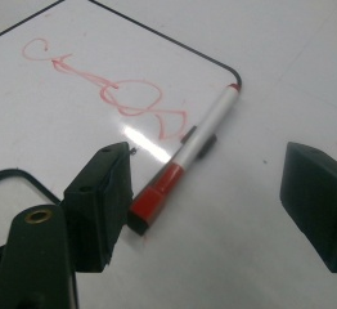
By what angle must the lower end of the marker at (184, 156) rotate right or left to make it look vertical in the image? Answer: Turn it 37 degrees right.
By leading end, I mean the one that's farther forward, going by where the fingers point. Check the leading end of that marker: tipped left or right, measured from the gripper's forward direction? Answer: Right.
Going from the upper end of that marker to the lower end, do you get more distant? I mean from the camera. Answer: No.
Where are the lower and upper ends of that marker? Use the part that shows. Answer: (131, 228) and (238, 85)
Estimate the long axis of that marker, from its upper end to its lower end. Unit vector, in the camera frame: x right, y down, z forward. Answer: (-0.57, 0.71, -0.42)
